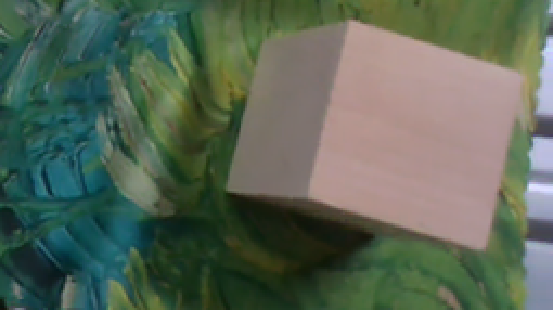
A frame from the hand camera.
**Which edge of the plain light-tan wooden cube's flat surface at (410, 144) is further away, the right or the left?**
Right

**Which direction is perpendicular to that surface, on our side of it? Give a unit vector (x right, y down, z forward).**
[0.46, 0.00, -0.89]

